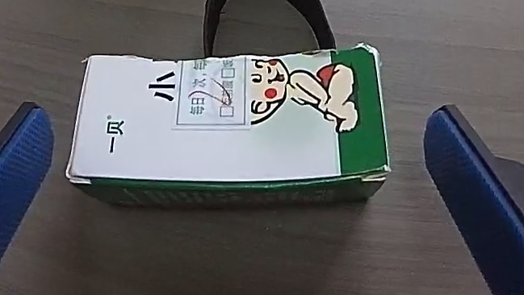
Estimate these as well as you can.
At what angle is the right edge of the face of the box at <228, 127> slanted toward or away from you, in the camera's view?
8° toward.
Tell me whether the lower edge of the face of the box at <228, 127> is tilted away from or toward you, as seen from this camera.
Toward.
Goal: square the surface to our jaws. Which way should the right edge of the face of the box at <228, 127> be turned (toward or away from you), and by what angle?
Turn it 6° away from me.
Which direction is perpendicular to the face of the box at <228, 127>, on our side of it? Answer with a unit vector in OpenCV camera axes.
(-0.07, -0.30, -0.95)
